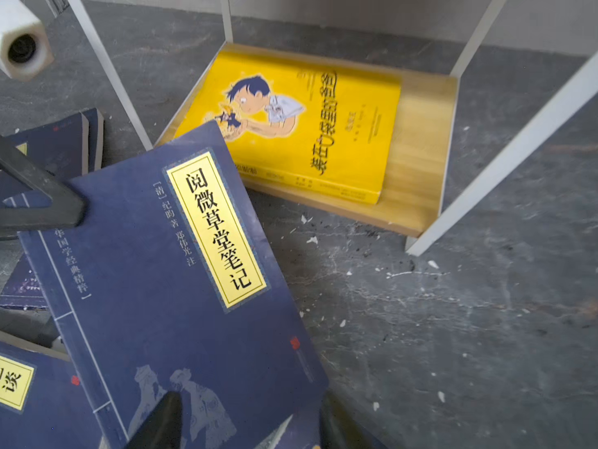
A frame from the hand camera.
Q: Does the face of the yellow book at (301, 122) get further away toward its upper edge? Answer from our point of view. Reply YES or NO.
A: YES
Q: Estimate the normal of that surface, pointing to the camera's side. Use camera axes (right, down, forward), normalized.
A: x=0.03, y=-0.48, z=-0.88
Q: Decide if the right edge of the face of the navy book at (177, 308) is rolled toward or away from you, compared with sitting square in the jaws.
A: away
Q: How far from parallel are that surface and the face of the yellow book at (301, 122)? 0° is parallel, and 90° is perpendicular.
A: 26°
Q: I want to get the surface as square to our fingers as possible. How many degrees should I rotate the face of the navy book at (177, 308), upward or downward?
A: turn it down by 37°
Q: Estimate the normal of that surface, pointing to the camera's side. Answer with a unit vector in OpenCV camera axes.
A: x=0.41, y=-0.23, z=-0.88
